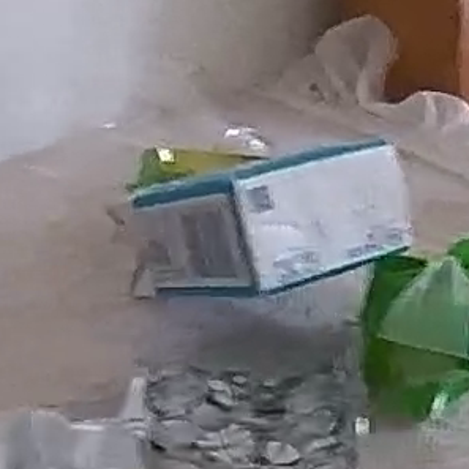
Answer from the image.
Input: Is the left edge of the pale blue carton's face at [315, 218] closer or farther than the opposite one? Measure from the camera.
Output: closer
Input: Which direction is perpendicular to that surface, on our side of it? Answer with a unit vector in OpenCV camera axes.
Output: [0.48, -0.02, -0.88]
